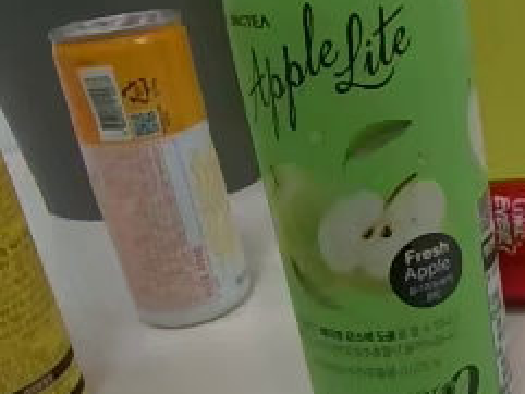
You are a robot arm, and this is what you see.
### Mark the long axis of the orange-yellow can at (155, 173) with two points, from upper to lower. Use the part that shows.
(113, 16) and (195, 322)

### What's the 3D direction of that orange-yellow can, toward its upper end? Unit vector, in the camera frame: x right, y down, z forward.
[-0.18, -0.92, -0.33]

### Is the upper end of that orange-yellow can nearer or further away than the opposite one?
Nearer

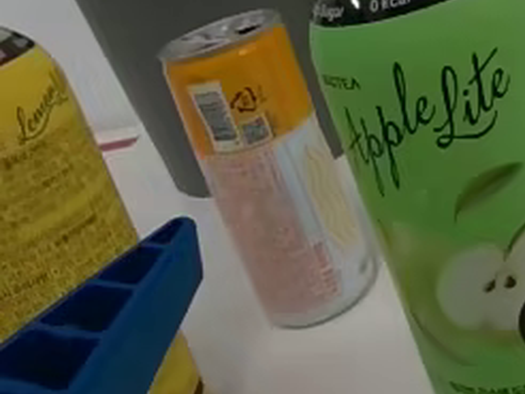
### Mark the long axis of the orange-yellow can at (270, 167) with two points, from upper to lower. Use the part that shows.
(214, 22) and (328, 317)

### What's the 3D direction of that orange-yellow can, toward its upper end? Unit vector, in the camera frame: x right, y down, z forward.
[-0.35, -0.85, -0.39]

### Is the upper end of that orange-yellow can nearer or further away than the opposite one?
Nearer

